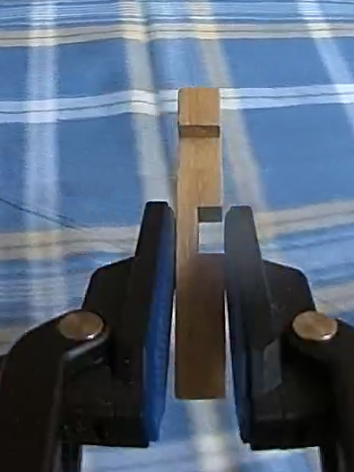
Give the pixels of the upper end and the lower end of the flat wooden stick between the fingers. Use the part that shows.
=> [199, 87] and [196, 399]
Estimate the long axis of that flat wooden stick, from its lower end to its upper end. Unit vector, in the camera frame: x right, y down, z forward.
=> x=0.03, y=-0.92, z=0.38
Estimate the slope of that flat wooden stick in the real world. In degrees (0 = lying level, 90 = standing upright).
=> 5 deg
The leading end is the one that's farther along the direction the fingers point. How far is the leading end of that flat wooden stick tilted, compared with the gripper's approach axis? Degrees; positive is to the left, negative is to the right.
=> -1
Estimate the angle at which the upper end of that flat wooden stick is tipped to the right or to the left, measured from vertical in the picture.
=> 1 deg right
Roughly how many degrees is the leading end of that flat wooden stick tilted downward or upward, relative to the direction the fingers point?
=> 36 deg up
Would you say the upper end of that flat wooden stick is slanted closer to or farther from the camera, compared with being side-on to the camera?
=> Farther
